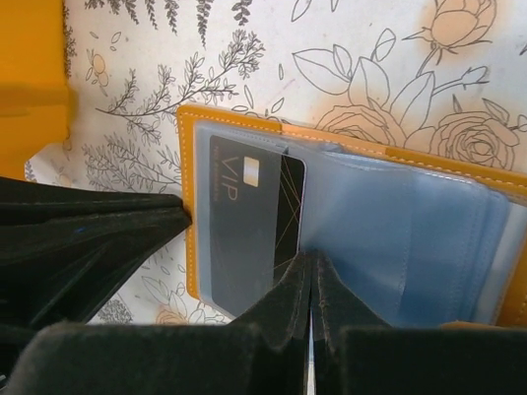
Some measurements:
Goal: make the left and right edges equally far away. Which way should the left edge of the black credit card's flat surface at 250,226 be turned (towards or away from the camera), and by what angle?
turn it 44 deg towards the camera

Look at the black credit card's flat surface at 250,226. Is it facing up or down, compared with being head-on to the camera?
down

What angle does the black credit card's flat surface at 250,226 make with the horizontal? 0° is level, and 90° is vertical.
3 deg

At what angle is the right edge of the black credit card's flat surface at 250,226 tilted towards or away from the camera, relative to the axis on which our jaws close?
33 deg towards

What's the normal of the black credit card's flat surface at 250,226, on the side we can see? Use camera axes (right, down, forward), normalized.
(-0.65, 0.23, -0.72)

